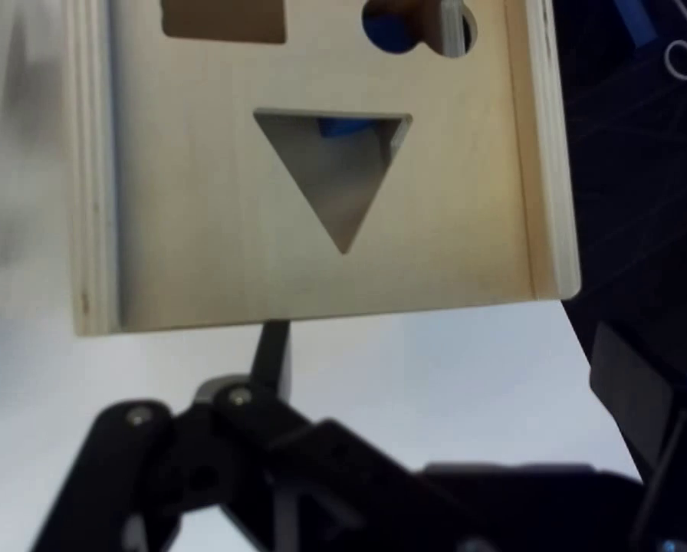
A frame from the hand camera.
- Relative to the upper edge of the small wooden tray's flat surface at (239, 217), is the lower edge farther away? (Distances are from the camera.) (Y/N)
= N
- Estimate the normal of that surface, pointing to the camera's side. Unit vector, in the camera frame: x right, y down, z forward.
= (0.30, -0.12, -0.95)
